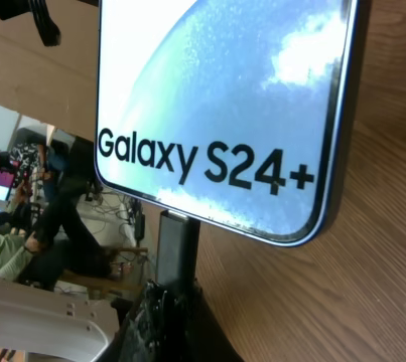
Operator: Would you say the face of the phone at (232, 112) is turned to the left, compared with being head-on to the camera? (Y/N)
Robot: Y
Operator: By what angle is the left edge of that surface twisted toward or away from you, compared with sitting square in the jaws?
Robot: Away from me by 39°
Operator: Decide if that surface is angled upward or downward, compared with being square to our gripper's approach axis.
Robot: Upward
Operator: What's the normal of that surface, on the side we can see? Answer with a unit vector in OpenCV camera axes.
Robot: x=-0.58, y=0.05, z=-0.81
